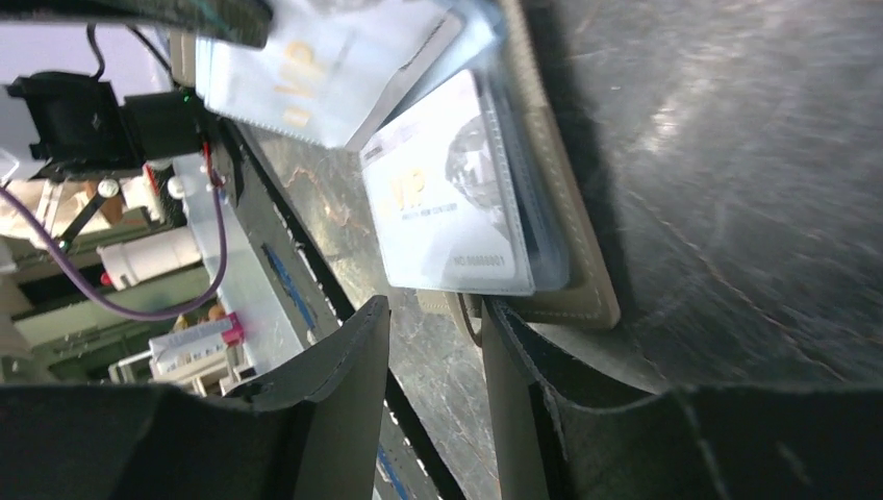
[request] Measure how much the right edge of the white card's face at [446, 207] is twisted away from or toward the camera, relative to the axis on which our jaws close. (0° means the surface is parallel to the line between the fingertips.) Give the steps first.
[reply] Normal (right, down, forward): [-0.80, 0.27, -0.53]
Line between the fingertips: [1.00, 0.00, 0.00]
Result: 53 degrees toward
